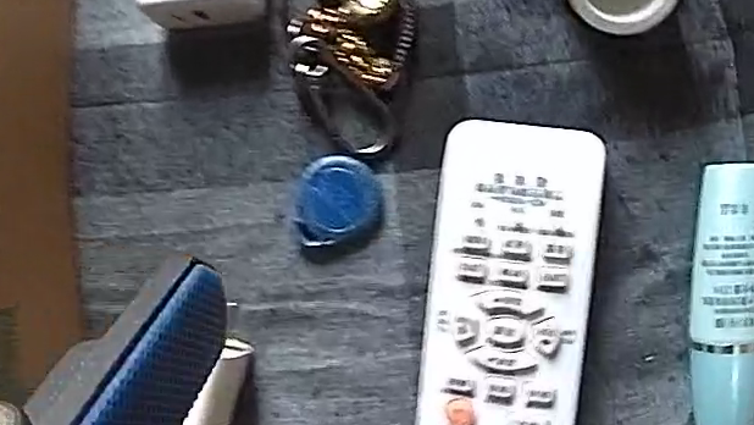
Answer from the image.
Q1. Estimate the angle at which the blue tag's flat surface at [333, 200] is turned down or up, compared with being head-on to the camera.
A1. 4 degrees up

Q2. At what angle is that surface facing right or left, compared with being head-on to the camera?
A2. 10 degrees left

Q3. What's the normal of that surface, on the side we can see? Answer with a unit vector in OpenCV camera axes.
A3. (-0.12, -0.06, -0.99)

